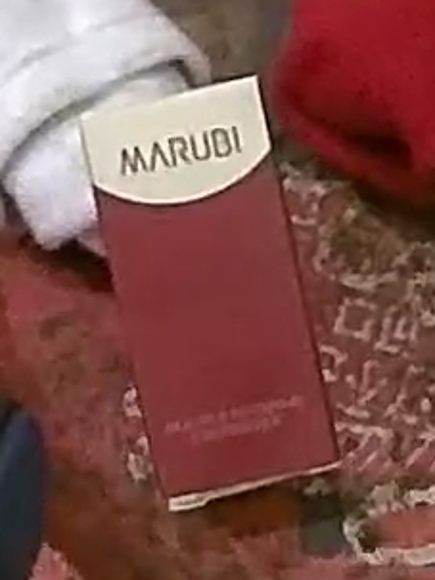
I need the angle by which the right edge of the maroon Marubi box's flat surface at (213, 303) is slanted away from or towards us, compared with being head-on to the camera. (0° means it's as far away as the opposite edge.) towards us by 1 deg
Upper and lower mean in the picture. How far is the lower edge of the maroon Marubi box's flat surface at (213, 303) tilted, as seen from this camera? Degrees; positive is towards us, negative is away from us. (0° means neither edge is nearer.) -4
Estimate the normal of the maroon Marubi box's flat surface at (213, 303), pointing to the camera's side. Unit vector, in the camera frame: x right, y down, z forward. [-0.01, 0.07, -1.00]
